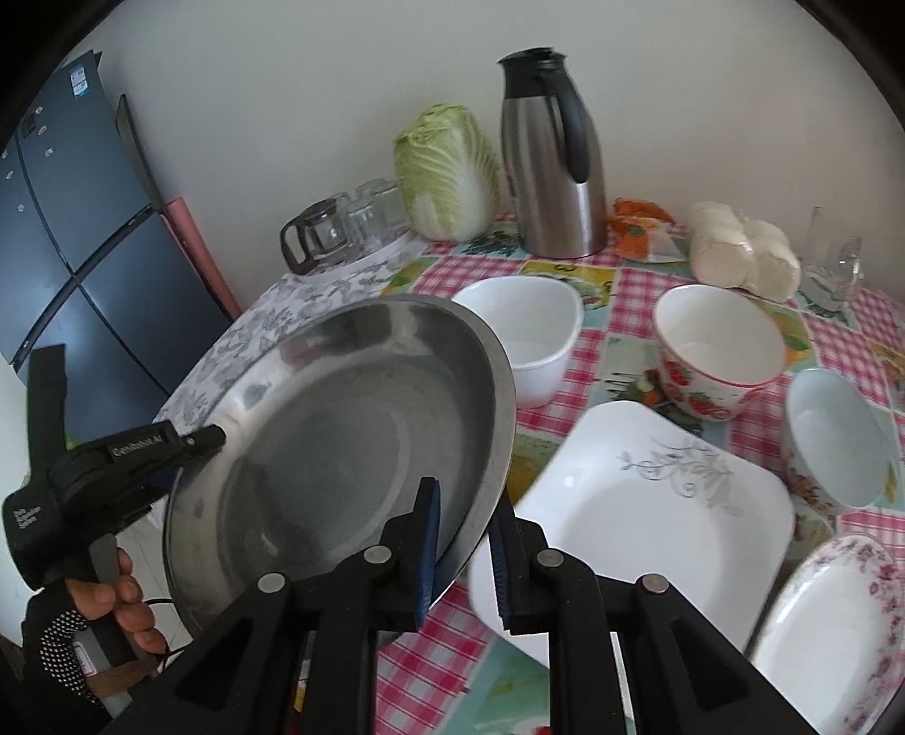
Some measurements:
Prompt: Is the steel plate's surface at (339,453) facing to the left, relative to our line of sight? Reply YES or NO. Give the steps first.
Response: Normal (right, down, forward): [-0.33, -0.58, -0.74]
Result: YES

